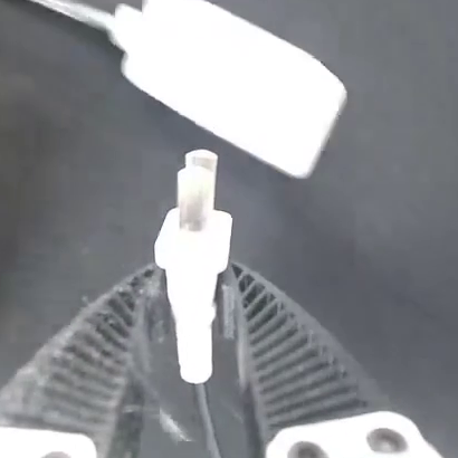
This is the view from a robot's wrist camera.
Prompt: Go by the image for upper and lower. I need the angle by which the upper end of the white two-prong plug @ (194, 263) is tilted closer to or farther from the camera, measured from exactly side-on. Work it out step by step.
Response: Ends: upper (196, 150); lower (191, 383)
Axis, lower to upper (right, down, forward): x=0.01, y=-0.99, z=0.13
Result: 4° farther

